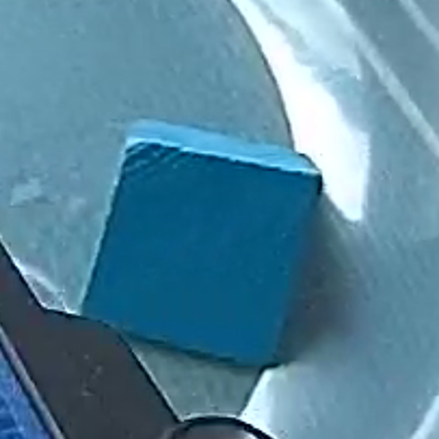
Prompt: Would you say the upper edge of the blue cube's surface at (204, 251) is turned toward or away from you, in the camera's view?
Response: toward

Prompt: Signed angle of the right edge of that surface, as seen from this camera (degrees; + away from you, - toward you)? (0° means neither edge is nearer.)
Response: 5

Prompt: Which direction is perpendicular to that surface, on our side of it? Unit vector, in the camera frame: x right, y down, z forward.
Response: x=0.10, y=0.14, z=-0.99

